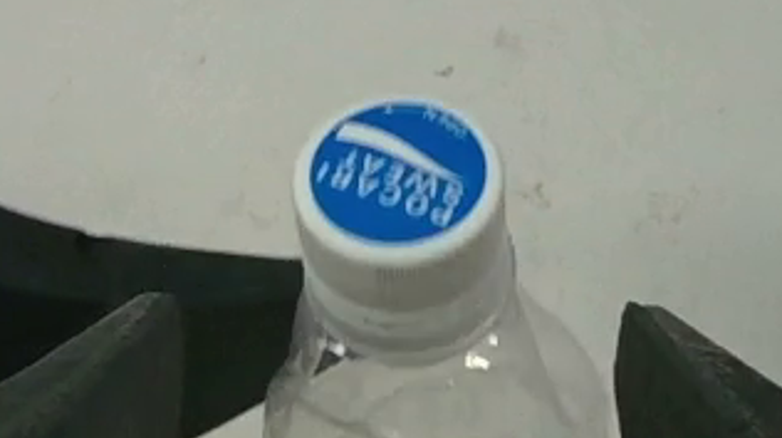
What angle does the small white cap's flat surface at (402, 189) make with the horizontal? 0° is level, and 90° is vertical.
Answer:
18°.
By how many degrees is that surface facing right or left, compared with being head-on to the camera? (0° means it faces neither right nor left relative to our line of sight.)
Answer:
5° left.
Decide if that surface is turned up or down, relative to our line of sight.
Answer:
Up.
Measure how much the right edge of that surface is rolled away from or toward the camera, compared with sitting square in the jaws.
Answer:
4° toward.
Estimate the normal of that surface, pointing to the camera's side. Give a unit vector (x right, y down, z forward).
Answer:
(-0.08, -0.55, -0.83)
